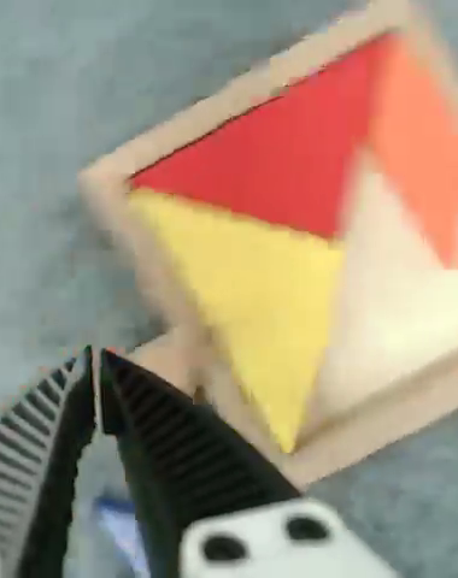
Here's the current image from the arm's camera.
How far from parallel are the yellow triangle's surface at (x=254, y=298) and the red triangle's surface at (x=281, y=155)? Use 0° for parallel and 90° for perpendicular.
0°.
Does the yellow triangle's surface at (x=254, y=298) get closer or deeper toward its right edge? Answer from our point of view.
Deeper.
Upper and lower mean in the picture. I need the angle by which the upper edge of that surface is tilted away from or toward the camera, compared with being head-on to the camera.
Away by 2°.
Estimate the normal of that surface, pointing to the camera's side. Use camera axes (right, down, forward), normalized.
x=0.12, y=-0.05, z=-0.99
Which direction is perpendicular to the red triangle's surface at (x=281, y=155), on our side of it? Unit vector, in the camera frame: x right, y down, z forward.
x=0.12, y=-0.06, z=-0.99
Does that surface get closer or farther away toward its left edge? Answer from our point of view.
Closer.
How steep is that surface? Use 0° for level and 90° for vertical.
1°.
